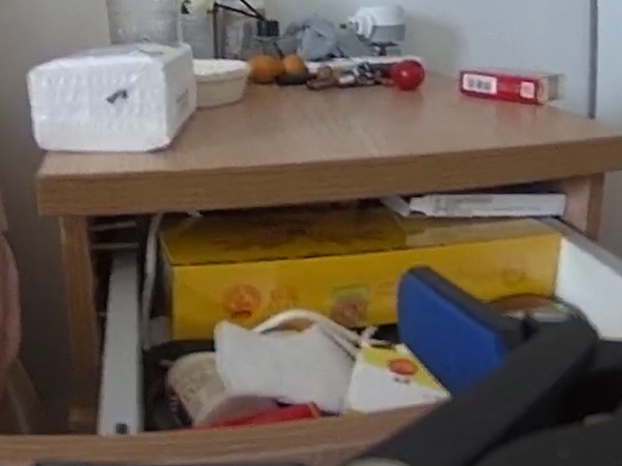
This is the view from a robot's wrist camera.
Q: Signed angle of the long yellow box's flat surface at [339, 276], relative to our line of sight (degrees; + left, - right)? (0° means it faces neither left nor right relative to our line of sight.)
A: -23
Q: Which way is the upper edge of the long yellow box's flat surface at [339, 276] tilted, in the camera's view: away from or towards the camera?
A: Towards
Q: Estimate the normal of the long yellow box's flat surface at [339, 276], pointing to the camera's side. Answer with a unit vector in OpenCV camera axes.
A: [0.33, 0.24, -0.91]
